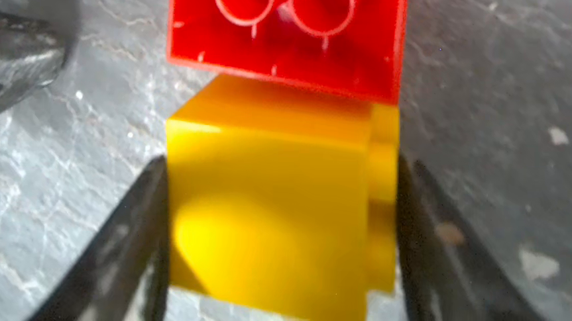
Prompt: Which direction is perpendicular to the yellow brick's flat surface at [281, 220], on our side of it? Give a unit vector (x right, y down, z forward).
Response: x=-0.22, y=0.50, z=-0.84

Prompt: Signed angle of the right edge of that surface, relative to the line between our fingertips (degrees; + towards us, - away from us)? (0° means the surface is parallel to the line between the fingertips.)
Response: 12

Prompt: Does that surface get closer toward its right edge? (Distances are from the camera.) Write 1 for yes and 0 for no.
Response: 1

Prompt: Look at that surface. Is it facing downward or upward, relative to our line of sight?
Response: downward

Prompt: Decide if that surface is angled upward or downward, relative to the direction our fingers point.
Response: upward

